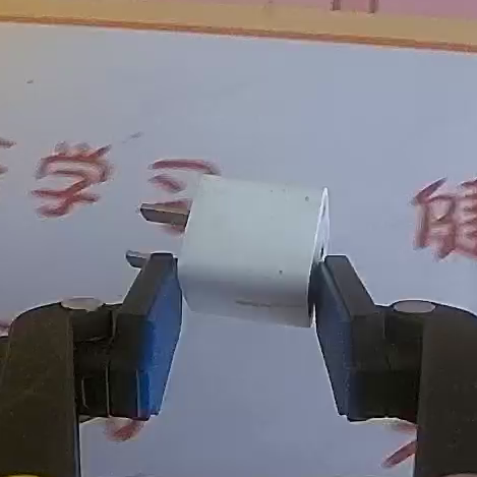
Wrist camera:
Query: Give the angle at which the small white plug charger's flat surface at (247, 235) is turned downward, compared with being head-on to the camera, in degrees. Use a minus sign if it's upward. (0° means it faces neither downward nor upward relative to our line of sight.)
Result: -25
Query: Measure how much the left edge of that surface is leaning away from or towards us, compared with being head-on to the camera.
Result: away by 7°
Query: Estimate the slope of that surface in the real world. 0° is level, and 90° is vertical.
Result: 1°
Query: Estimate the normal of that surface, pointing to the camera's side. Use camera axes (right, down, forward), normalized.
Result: (-0.12, -0.41, -0.90)
